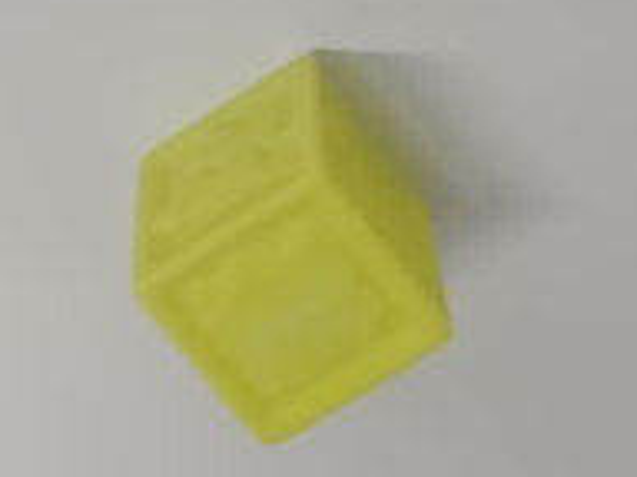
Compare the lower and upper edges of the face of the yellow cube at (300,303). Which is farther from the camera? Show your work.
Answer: Normal (right, down, forward): x=0.02, y=0.60, z=-0.80
Result: lower
